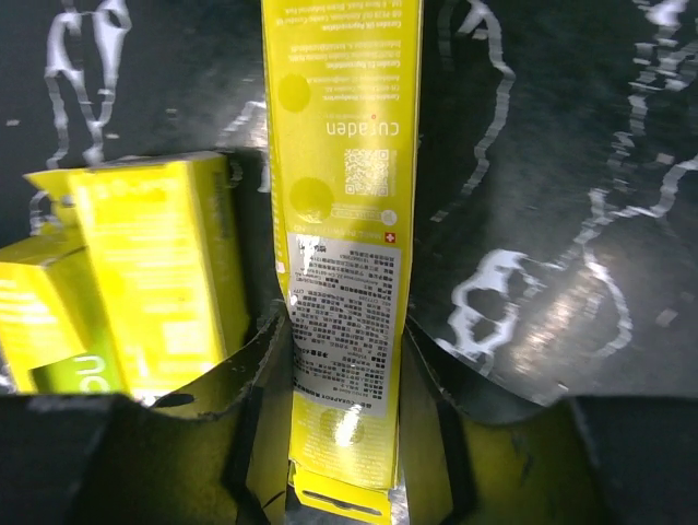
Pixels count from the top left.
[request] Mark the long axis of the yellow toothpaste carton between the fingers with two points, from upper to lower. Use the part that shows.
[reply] 345,0 and 345,523
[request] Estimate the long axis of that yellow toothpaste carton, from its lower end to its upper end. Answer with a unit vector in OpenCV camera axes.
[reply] x=0.00, y=-0.96, z=-0.29
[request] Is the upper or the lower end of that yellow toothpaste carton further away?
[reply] Lower
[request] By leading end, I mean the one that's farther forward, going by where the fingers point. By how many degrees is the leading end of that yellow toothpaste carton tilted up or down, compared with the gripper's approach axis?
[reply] Up by 57°
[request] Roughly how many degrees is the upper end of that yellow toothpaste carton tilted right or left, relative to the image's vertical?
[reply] 0°
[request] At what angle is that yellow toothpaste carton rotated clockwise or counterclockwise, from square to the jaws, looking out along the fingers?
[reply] Clockwise by 1°
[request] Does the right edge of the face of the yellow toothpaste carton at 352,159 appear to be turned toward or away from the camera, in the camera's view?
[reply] Toward
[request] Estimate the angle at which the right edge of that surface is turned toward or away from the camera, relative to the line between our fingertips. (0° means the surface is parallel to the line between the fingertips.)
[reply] Toward by 15°
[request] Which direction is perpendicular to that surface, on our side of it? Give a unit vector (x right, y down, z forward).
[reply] x=-0.27, y=0.31, z=-0.91
